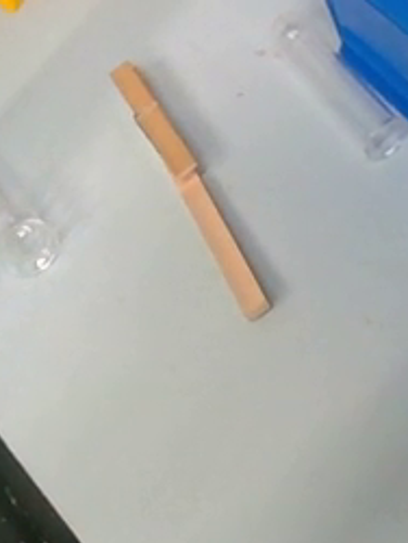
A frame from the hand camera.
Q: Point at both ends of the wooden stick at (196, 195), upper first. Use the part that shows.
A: (123, 63) and (262, 315)
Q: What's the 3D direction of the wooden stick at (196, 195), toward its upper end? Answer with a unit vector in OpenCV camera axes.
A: (-0.40, -0.72, 0.57)
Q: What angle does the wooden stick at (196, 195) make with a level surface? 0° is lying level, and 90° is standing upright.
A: 4 deg.
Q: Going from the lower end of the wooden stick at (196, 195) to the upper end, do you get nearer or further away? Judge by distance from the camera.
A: Further away.
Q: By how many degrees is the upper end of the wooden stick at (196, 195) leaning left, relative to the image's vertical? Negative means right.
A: 29
